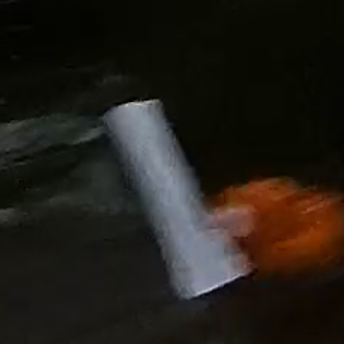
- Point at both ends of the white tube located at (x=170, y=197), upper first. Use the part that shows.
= (x=127, y=102) and (x=214, y=290)
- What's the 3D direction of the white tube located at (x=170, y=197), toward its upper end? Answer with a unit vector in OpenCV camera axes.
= (-0.35, -0.78, 0.52)
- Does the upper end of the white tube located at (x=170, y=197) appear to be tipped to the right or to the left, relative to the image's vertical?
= Left.
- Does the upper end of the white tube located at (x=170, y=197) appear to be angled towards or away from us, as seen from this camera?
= Away.
